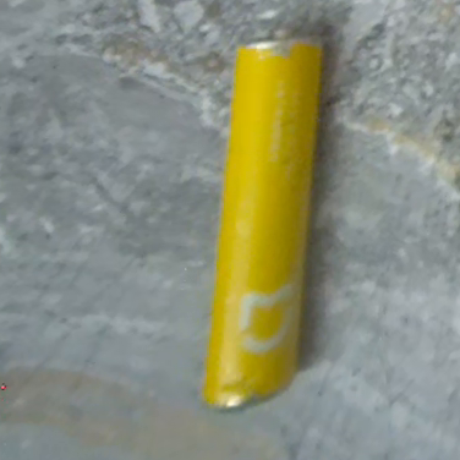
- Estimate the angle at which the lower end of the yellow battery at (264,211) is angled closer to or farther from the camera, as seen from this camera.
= Farther from the camera by 13°.
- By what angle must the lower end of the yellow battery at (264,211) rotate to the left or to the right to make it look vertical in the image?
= Turn it to the right by 6°.
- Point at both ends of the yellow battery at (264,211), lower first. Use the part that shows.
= (244,404) and (281,41)
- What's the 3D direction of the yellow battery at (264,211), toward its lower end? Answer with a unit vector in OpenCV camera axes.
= [0.02, 0.97, 0.23]
